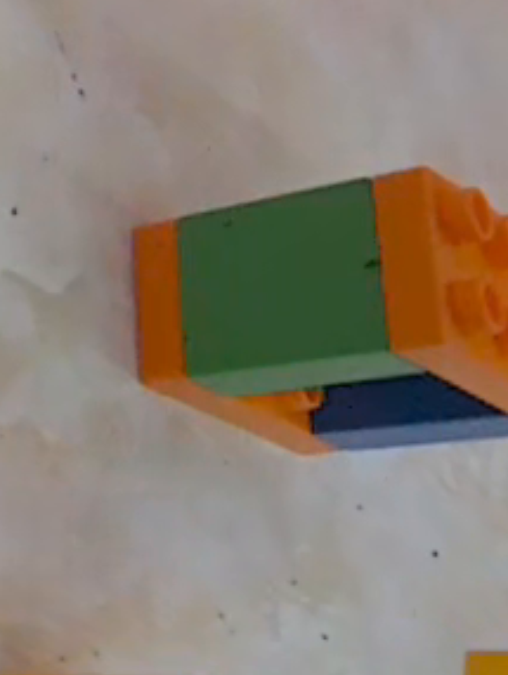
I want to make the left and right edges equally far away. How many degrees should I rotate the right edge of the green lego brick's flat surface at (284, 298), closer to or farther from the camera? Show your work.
Normal (right, down, forward): (-0.49, -0.24, -0.84)
Result: turn it 30 degrees farther from the camera
